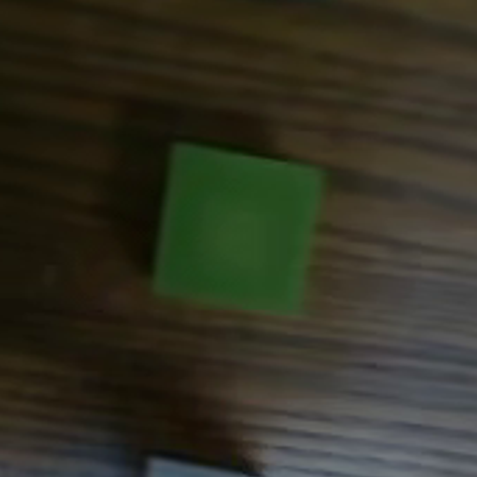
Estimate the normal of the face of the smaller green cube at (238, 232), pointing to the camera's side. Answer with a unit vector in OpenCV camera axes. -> x=0.09, y=-0.02, z=-1.00
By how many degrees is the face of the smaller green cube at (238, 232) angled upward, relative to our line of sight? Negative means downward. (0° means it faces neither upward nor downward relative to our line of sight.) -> 2
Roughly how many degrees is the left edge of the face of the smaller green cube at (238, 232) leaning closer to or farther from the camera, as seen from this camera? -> 5° closer
